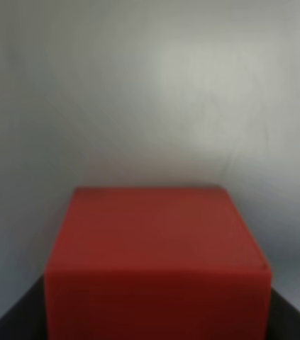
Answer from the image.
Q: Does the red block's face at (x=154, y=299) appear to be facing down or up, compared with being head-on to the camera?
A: Down
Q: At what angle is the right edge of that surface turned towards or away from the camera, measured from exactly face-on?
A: 5 degrees away from the camera
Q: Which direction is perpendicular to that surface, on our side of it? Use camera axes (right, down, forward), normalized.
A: [0.08, 0.19, -0.98]
